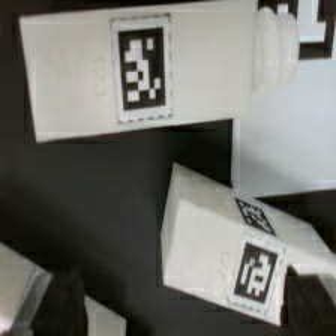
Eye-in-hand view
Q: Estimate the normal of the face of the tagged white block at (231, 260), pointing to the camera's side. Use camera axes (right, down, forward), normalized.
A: (0.09, 0.35, -0.93)
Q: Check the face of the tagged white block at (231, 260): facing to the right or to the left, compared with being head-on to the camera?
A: to the right
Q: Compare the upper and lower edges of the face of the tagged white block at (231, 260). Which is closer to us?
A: the upper edge
